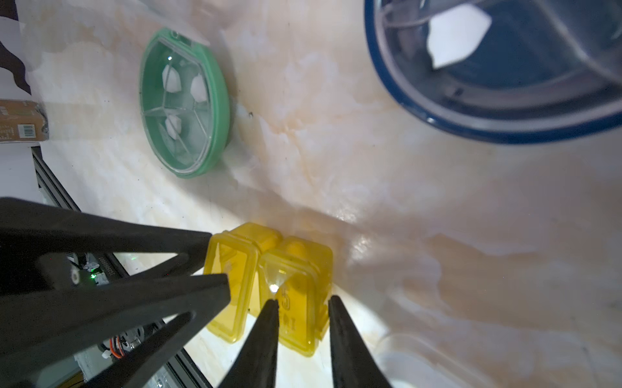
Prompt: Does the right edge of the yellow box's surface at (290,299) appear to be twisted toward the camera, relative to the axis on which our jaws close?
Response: Yes.

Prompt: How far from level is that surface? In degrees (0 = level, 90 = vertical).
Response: 9°.

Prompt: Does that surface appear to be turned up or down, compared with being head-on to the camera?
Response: Down.

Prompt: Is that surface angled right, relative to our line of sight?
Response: No.

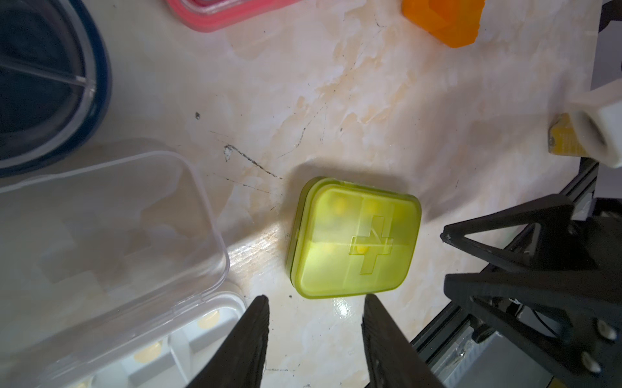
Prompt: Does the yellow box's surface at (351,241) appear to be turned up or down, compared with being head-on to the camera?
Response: Down.

